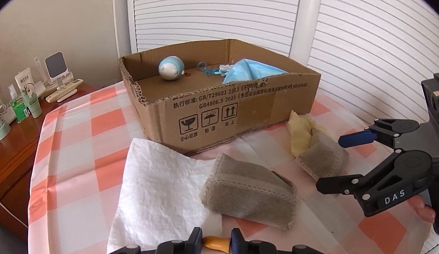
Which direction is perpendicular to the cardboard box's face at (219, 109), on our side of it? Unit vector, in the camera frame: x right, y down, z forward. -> x=0.52, y=0.51, z=-0.68
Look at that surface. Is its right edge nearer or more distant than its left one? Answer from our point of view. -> More distant
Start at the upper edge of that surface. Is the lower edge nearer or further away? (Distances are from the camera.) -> Further away
